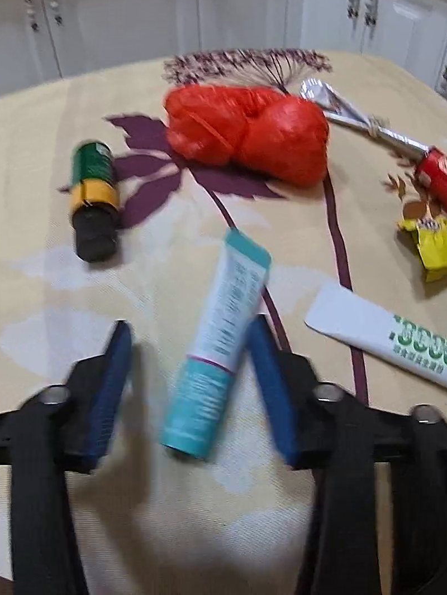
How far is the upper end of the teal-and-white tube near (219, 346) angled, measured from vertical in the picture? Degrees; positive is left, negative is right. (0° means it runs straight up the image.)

-18

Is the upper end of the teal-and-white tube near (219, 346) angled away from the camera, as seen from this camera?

Yes.

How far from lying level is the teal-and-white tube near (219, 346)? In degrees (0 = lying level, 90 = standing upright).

5 degrees.

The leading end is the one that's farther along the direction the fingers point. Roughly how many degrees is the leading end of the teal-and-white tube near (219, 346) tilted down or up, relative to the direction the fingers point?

33 degrees up.

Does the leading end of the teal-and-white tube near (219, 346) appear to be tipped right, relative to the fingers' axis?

Yes.

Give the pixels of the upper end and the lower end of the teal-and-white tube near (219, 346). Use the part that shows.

(253, 234) and (180, 455)

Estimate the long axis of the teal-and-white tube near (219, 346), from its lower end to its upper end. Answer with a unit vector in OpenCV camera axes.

(0.26, -0.79, 0.55)

